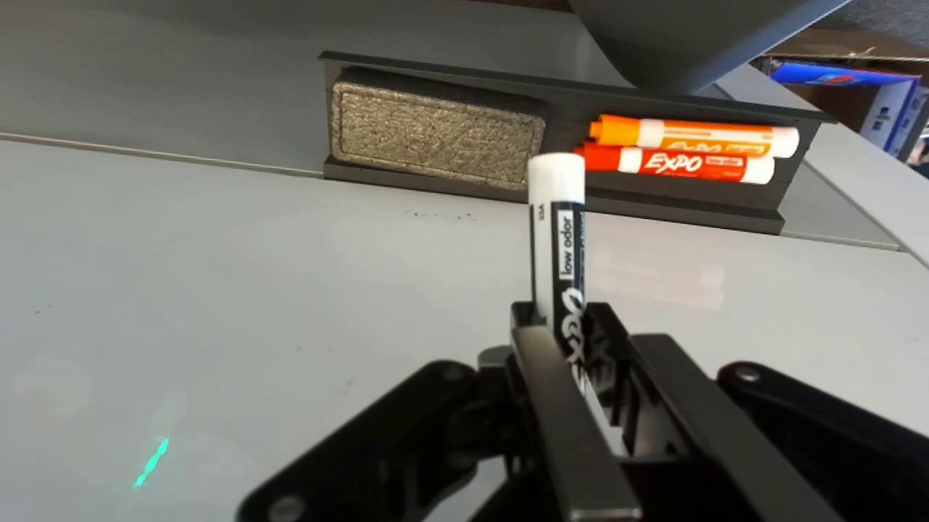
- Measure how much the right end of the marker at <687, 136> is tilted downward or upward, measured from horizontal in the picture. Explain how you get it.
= Ends: right <798, 144>; left <589, 128>
Result: 4 degrees downward
